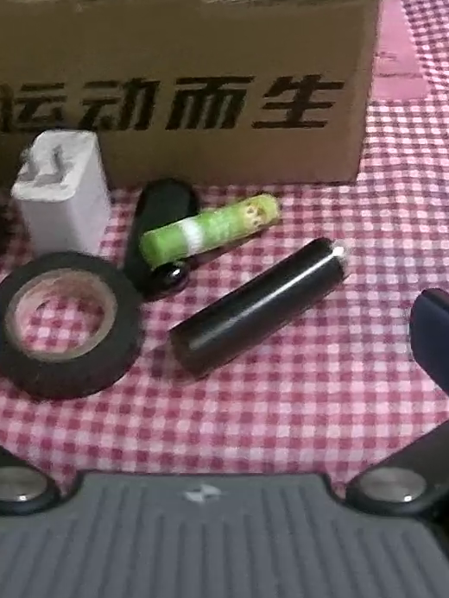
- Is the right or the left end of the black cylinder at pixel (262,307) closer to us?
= left
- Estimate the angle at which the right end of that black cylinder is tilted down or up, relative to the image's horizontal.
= up by 33°
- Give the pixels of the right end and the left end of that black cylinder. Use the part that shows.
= (347,250) and (176,362)
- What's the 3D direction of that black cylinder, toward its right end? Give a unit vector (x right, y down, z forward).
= (0.81, -0.51, 0.29)
